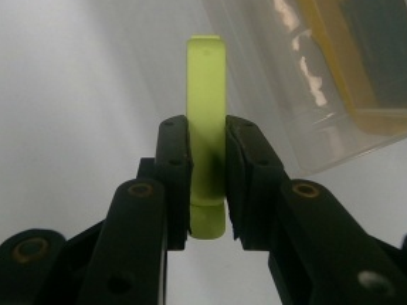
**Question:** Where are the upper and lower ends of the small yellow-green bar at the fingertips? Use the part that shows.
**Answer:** (207, 35) and (207, 239)

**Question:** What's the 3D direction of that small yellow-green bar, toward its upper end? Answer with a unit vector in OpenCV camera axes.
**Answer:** x=0.00, y=-0.98, z=-0.21

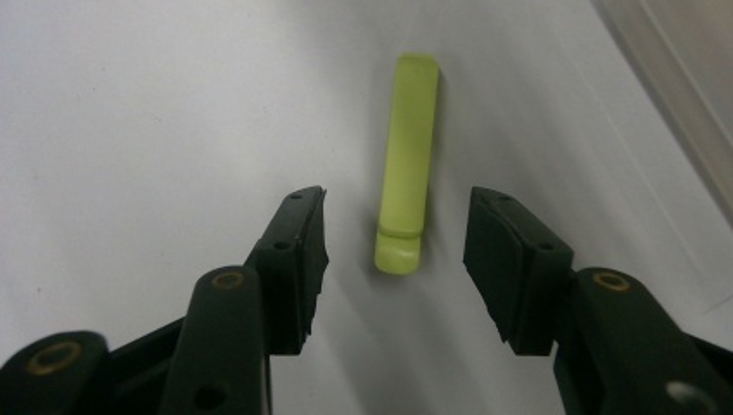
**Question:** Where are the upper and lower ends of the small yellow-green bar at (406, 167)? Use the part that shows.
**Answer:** (418, 54) and (394, 273)

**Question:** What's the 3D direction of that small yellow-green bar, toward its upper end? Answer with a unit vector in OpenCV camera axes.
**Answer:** x=0.12, y=-0.99, z=0.06

